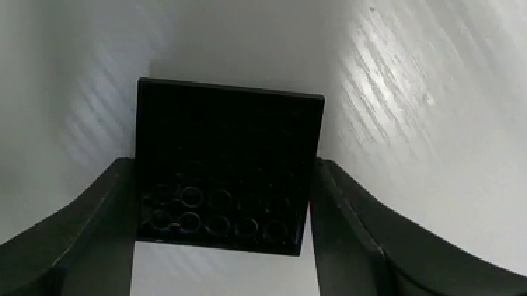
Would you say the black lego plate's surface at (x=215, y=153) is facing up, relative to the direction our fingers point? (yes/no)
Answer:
Yes.
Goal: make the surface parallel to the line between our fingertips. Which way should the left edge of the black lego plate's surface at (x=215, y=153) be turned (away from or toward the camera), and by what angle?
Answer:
0 deg.
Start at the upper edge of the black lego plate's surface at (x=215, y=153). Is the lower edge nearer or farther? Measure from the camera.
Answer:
Farther.
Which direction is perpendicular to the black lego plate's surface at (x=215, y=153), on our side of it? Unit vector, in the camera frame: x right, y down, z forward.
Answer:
[0.05, 0.35, -0.93]
